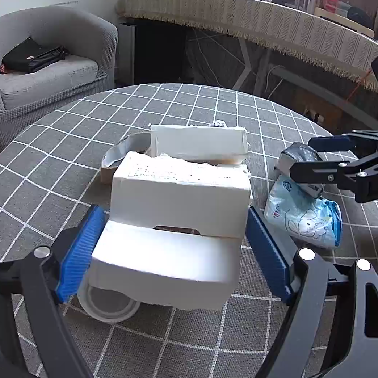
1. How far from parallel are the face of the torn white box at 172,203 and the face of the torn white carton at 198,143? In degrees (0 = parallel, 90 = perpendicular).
11°
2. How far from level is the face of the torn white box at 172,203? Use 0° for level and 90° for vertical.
41°
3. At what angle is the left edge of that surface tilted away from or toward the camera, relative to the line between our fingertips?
3° away
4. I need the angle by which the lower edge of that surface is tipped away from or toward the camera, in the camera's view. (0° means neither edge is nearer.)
4° away
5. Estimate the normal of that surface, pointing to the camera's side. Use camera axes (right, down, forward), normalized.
x=0.03, y=0.00, z=-1.00
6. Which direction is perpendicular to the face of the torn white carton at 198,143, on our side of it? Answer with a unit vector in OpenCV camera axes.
x=0.21, y=0.00, z=-0.98
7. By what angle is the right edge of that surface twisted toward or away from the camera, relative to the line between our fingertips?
8° away
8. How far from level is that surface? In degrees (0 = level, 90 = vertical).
40°
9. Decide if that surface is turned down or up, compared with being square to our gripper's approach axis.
up
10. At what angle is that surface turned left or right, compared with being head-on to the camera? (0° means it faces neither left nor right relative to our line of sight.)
15° right
